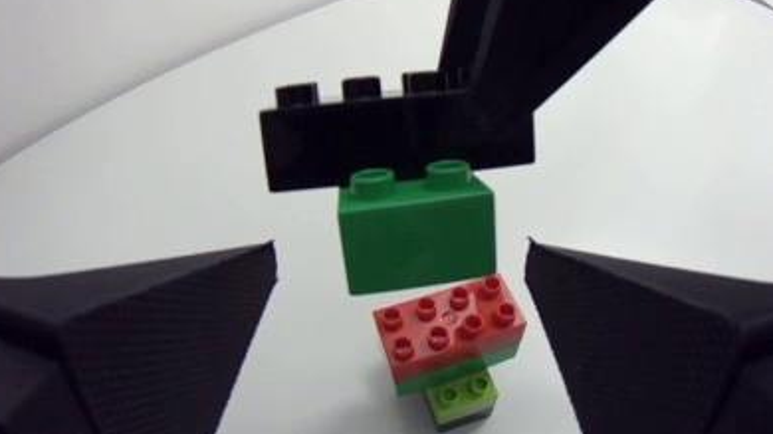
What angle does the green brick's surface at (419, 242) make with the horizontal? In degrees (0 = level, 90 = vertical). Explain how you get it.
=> Normal (right, down, forward): x=0.05, y=0.33, z=-0.94
Up: x=-0.09, y=-0.67, z=-0.74
Result: 62°
